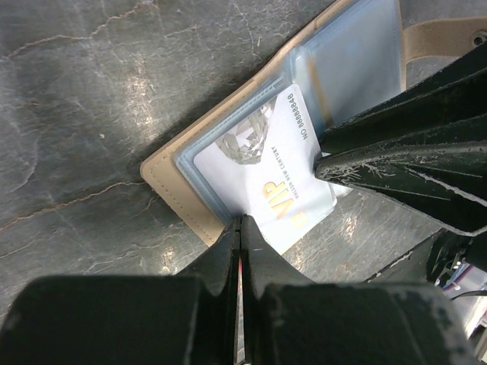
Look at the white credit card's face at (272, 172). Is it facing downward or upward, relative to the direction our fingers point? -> Up.
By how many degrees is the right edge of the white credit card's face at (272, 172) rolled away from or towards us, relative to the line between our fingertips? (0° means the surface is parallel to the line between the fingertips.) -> 28° away.
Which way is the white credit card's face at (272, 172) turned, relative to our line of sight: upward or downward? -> Down.
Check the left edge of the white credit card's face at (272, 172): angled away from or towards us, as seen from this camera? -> Towards.
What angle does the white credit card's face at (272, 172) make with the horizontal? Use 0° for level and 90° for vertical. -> 7°.
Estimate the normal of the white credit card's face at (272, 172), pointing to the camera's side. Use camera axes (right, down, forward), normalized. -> [0.48, 0.45, -0.75]
